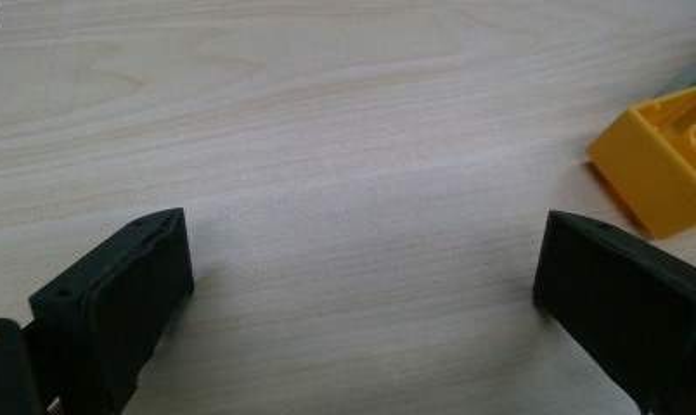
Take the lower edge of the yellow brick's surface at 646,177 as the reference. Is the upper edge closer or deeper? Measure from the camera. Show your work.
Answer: Normal (right, down, forward): (-0.93, 0.26, -0.26)
Result: Closer
